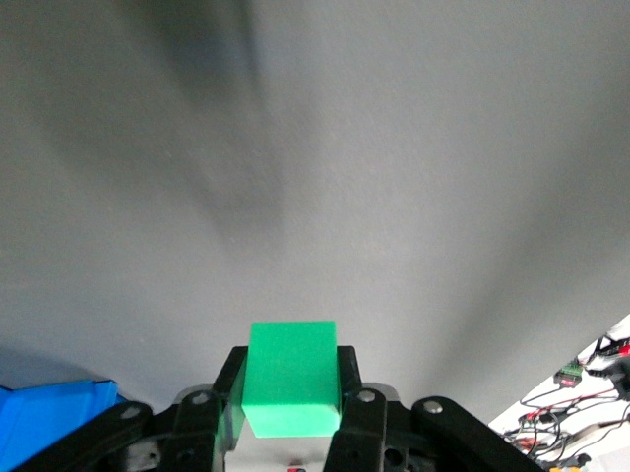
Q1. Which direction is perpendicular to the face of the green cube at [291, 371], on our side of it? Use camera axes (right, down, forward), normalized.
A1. x=-0.06, y=-0.73, z=-0.68

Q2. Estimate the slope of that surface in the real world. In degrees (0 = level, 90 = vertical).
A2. 83 degrees.

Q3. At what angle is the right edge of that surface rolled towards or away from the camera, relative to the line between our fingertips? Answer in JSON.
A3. {"direction": "towards", "degrees": 2}

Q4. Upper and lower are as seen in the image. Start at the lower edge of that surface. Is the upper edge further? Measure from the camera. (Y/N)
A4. Y

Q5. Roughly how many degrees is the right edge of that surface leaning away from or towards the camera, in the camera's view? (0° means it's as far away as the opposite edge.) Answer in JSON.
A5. {"direction": "towards", "degrees": 7}

